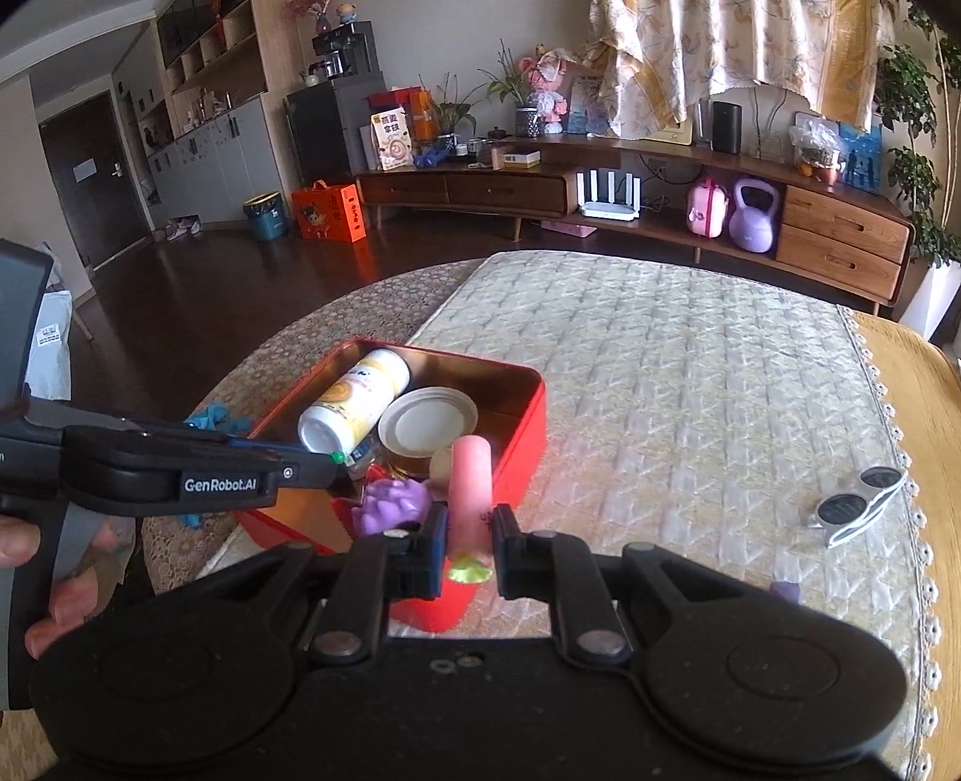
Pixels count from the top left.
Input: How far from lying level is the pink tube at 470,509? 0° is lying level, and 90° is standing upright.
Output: 4°
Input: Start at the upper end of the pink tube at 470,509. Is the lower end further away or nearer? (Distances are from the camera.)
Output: nearer
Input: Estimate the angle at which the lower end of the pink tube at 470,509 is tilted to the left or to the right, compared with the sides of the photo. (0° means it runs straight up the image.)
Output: 0°
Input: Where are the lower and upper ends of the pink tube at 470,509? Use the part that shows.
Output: 470,583 and 470,435
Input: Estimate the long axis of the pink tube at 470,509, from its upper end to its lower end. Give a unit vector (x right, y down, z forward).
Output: (0.02, 0.58, -0.82)
